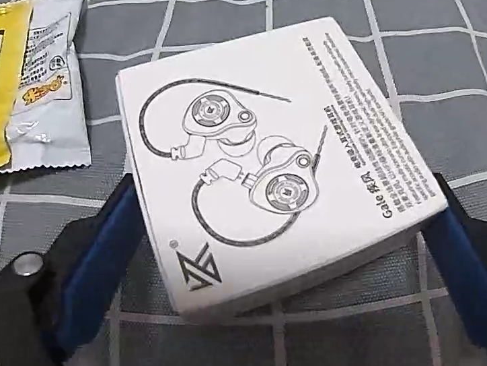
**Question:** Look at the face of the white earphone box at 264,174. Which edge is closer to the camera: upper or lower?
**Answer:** Lower.

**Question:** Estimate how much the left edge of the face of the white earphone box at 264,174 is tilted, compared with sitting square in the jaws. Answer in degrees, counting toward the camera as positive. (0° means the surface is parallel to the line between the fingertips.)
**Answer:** 2

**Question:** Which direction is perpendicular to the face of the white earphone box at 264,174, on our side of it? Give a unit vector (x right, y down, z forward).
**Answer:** [-0.04, -0.37, -0.93]

